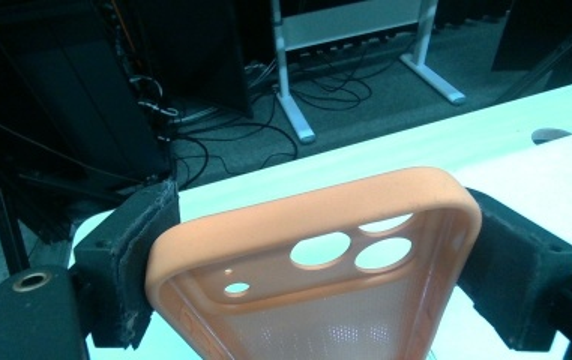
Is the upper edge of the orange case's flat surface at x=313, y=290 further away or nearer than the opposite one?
nearer

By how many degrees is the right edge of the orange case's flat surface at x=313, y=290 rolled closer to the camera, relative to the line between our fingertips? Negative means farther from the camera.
-5

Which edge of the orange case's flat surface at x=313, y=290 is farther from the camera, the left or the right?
the right edge

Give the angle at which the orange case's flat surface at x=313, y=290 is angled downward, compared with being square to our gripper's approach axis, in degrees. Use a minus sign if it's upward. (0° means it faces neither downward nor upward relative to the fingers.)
23

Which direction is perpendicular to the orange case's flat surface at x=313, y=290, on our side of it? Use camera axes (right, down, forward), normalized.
x=0.11, y=0.64, z=-0.76

